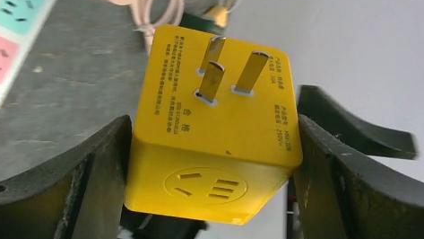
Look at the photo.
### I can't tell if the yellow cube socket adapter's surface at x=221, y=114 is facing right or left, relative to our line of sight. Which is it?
right

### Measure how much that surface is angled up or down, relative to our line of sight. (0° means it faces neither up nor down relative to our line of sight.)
up by 34 deg

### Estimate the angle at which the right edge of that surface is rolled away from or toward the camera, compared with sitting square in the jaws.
away by 15 deg

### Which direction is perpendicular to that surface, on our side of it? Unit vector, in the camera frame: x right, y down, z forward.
(0.25, -0.52, -0.82)

